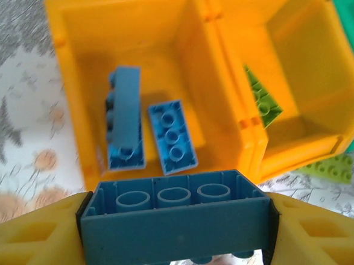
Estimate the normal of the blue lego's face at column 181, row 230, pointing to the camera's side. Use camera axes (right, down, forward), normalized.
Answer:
(0.14, 0.13, -0.98)
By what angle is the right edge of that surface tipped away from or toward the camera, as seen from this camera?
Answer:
away by 11 degrees
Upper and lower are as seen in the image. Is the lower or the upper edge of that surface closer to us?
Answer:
upper
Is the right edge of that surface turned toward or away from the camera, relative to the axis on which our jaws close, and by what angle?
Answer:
away by 8 degrees
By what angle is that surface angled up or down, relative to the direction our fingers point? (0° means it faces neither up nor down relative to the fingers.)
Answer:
up by 21 degrees
